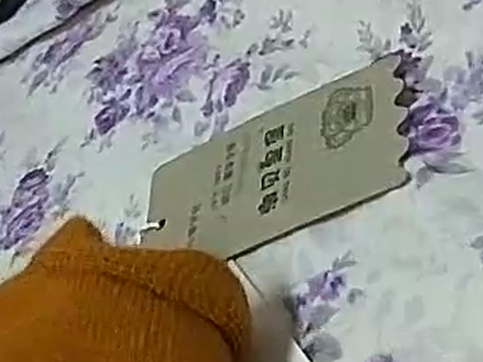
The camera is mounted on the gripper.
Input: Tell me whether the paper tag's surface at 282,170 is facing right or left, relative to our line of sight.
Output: Left.
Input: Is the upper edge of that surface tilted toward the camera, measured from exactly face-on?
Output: No.
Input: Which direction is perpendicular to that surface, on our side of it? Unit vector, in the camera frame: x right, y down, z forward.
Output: x=-0.62, y=-0.59, z=-0.51
